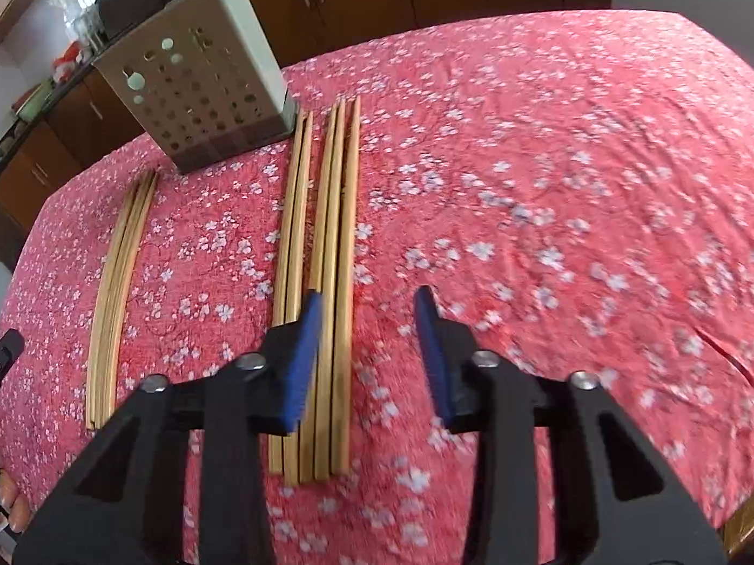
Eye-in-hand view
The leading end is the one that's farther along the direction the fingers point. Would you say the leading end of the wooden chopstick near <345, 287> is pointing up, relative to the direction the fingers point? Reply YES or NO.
YES
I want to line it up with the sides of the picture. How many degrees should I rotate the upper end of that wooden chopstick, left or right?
turn it left by 3°
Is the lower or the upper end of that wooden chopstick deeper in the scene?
upper
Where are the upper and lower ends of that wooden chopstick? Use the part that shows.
<356, 96> and <338, 474>
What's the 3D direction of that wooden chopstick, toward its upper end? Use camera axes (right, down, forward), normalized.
[0.00, -0.89, 0.45]
